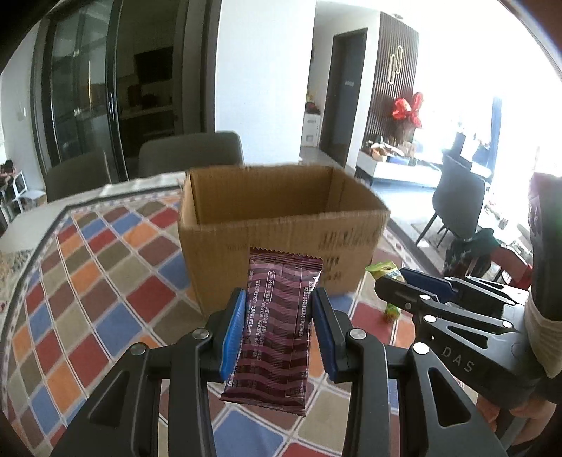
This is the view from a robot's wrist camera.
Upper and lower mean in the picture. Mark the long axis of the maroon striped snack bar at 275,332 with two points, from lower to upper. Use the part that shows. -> 263,411 and 286,252
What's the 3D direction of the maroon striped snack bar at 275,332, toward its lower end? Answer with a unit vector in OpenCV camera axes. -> [-0.12, 0.82, -0.56]
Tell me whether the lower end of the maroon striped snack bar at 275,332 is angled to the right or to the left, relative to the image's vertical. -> left
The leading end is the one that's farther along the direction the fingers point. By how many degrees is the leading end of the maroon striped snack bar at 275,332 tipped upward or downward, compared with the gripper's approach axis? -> up by 43°
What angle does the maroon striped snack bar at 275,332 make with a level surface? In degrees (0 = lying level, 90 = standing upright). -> 19°
